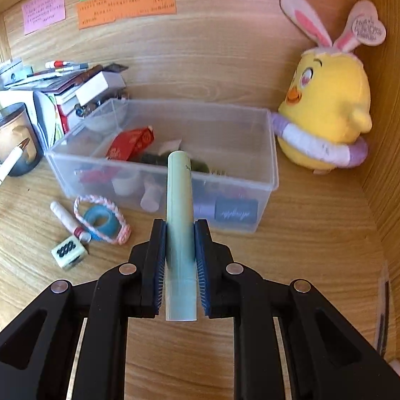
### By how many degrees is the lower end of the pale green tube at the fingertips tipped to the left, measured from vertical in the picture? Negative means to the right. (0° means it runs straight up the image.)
-1

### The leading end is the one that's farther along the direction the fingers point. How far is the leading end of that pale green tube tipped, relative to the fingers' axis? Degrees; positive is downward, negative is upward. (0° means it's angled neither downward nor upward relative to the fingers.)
-37

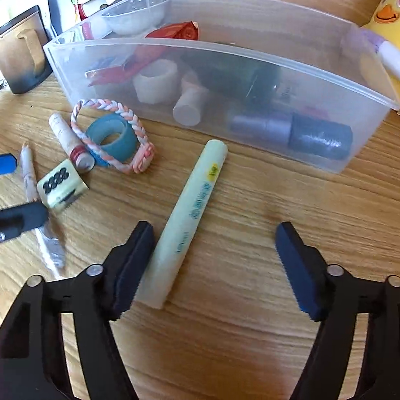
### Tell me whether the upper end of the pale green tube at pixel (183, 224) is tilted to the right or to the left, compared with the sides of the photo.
To the right.

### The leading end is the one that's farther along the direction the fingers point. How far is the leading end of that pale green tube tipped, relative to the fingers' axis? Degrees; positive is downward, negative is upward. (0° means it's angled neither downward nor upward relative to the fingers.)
-43

